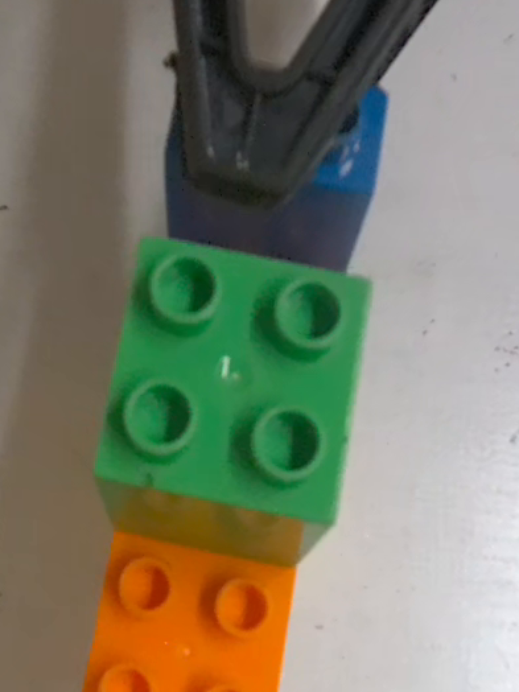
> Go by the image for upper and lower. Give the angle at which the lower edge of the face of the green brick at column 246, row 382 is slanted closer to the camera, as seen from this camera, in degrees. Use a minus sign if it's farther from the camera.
14
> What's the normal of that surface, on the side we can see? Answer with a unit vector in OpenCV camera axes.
(0.00, -0.28, -0.96)
